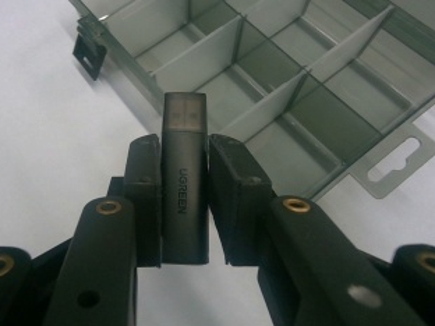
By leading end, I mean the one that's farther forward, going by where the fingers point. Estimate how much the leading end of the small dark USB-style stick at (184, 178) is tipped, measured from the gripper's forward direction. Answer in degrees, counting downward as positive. -56
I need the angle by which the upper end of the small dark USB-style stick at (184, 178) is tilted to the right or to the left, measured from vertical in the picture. 1° to the left.
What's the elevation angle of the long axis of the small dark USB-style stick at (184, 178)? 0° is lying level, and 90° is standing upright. 4°.
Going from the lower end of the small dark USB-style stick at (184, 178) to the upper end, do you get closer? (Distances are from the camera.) No.
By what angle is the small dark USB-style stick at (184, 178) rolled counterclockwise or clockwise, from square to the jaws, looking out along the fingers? 0°.
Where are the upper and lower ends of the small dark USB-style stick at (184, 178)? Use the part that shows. (183, 93) and (186, 264)
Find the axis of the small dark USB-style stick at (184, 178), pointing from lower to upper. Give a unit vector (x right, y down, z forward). (-0.05, -0.96, 0.28)
